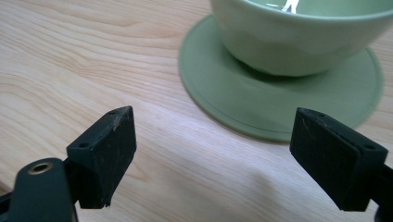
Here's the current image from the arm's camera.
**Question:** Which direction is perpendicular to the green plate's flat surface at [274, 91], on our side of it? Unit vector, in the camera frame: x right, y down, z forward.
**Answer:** [-0.05, -0.54, -0.84]

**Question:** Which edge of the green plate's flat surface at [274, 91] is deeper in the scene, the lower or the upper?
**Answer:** Upper

